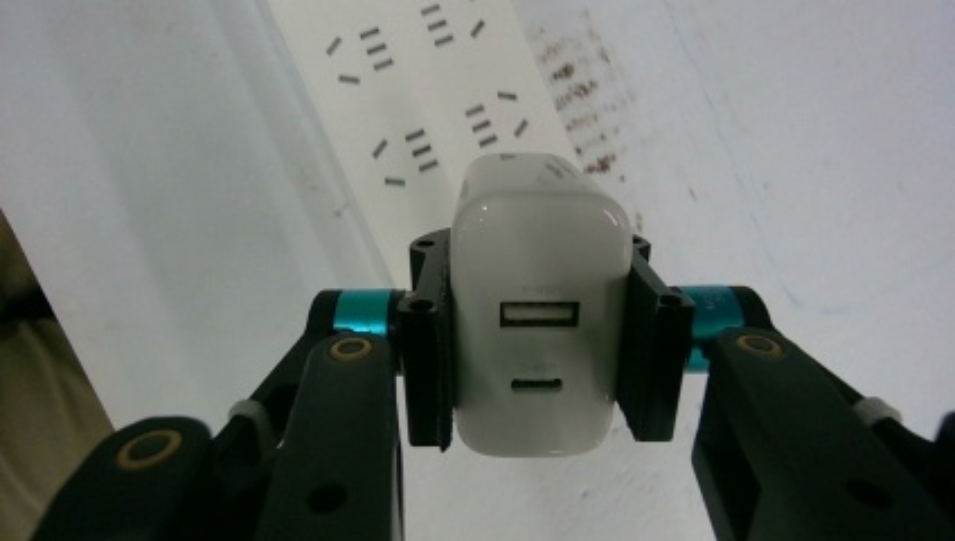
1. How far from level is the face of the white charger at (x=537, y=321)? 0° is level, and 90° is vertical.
17 degrees
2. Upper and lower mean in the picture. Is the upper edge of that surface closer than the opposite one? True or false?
True
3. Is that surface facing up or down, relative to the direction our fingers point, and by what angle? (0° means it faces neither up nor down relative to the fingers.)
2 degrees up
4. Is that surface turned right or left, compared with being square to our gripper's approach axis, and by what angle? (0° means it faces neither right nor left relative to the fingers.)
1 degree right
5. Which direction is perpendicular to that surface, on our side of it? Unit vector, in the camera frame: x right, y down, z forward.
x=0.02, y=0.28, z=-0.96
